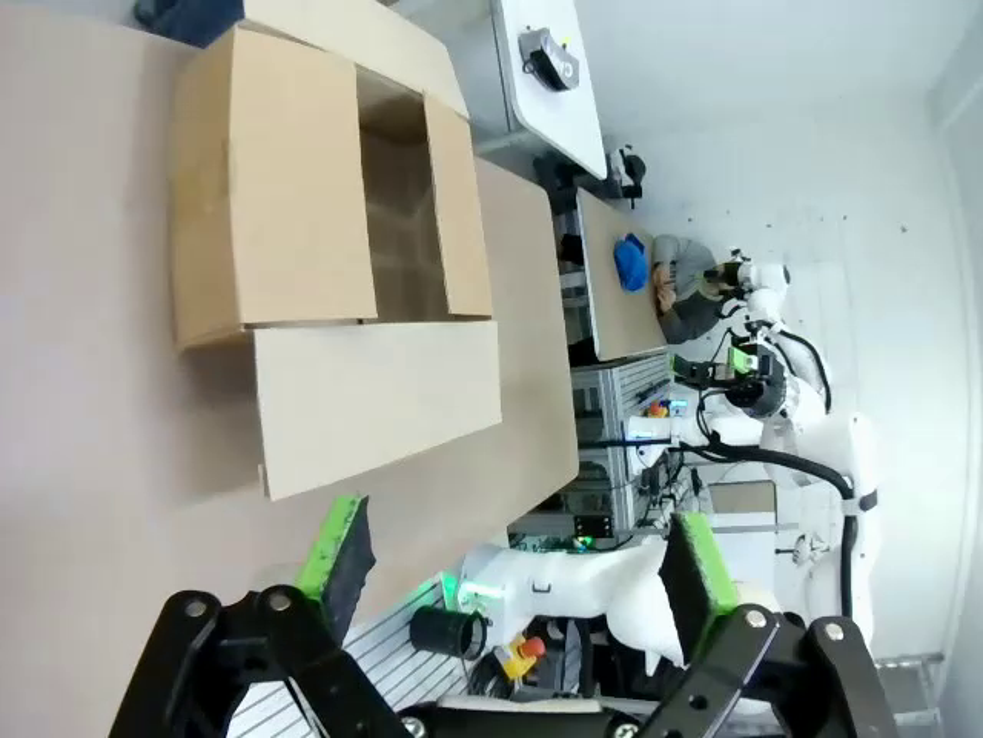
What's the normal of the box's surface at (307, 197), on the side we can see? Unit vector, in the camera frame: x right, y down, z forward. (0.84, -0.10, -0.54)
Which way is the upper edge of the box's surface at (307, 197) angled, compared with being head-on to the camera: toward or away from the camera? Away
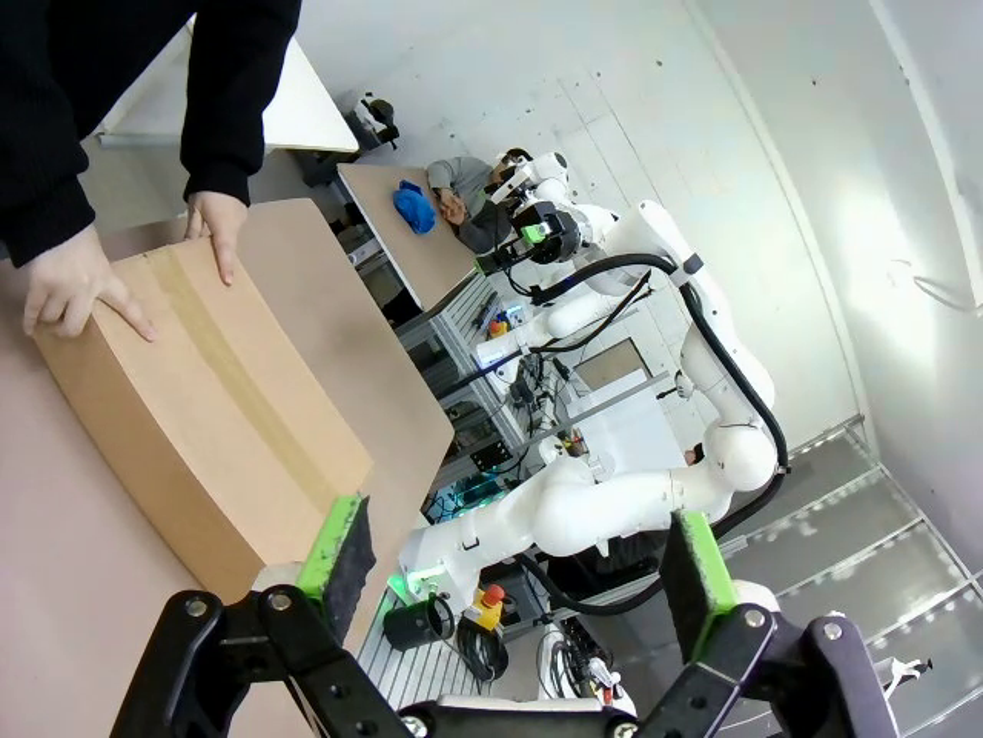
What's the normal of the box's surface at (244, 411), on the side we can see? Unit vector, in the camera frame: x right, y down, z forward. (0.85, -0.44, -0.29)
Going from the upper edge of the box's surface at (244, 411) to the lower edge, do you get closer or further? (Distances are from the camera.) Closer
